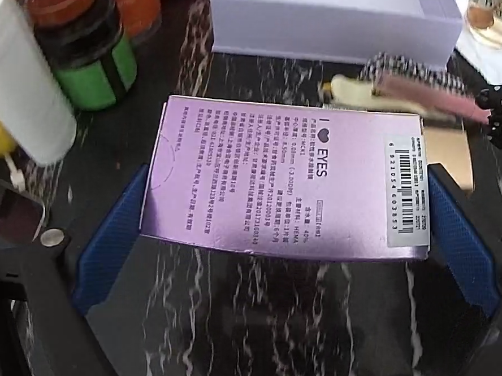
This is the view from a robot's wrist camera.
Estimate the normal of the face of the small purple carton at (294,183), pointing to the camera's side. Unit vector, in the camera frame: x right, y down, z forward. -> x=-0.08, y=-0.19, z=-0.98
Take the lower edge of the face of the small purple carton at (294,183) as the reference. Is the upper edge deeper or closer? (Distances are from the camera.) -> Deeper
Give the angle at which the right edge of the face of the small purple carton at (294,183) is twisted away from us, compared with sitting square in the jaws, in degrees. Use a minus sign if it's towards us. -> -1
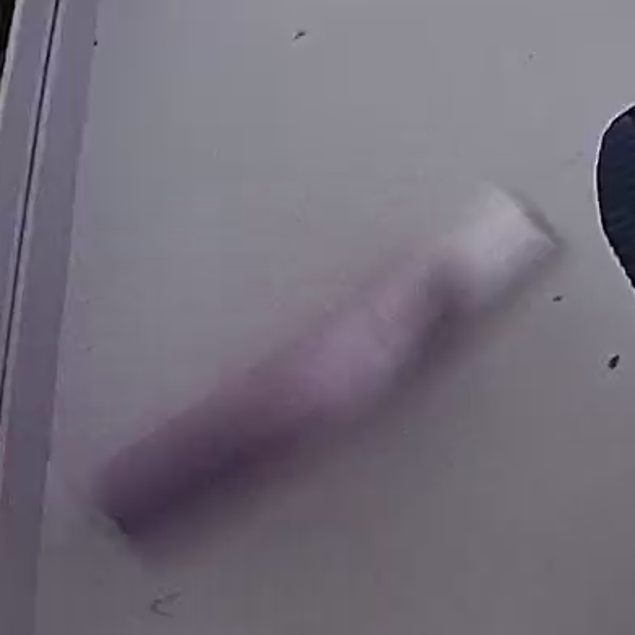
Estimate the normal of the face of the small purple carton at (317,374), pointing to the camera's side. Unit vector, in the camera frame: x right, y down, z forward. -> x=0.03, y=-0.22, z=-0.97
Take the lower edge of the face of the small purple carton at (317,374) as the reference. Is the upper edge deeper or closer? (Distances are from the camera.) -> Deeper
